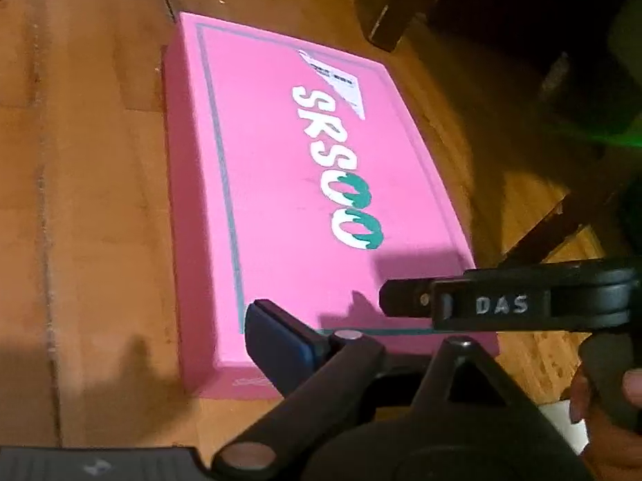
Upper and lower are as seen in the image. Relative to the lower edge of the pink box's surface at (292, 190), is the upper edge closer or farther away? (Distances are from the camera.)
Farther away
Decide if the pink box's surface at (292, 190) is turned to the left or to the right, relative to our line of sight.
Right
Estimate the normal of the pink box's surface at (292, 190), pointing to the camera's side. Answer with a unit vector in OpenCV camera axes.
x=0.46, y=-0.55, z=-0.70
